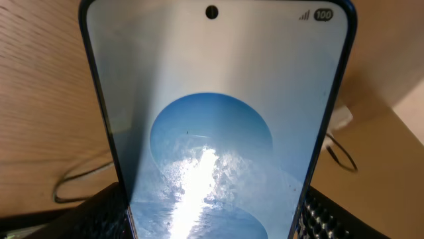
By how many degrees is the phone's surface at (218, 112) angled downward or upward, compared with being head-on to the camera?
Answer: 22 degrees down
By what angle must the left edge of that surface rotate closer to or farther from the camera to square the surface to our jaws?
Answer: turn it 3 degrees closer to the camera
